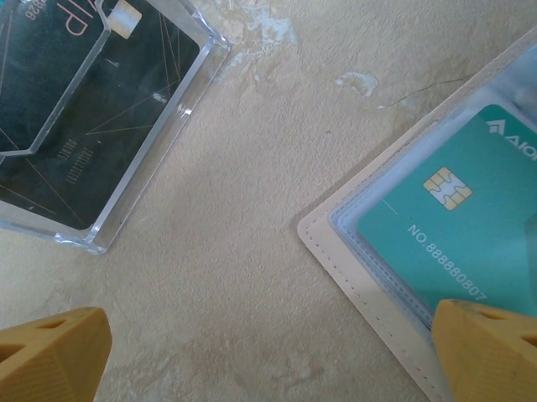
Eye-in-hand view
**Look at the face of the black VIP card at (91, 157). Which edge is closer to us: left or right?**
left

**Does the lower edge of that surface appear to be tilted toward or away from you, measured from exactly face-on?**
away

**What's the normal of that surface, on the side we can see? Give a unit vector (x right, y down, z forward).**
(0.62, 0.28, -0.74)

